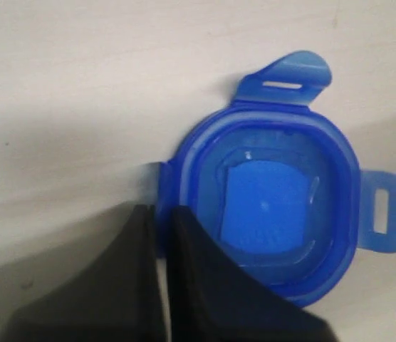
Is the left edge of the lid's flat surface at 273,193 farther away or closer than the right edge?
closer
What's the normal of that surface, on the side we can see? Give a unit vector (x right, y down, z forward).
x=0.30, y=0.06, z=-0.95
